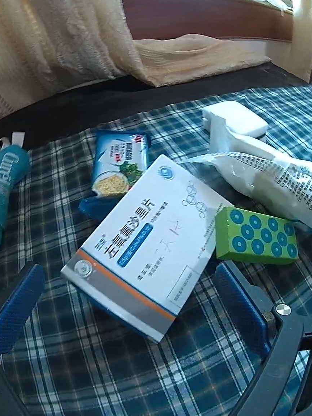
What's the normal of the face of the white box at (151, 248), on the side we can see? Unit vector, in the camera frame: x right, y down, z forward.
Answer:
x=0.26, y=-0.42, z=-0.87
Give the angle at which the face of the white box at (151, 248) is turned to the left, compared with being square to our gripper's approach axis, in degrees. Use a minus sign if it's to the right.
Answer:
-12
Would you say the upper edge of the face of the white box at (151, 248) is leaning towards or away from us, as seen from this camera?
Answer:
Away from us.
